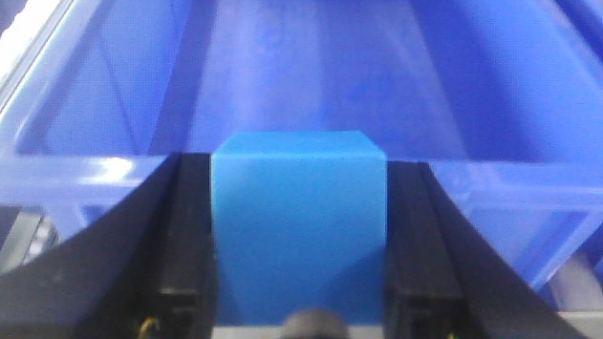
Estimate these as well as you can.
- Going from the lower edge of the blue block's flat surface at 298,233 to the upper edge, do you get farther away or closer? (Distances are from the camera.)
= closer
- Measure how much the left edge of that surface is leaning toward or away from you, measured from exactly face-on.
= 0°
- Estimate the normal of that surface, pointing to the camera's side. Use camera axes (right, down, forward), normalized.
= [0.01, 0.42, -0.91]
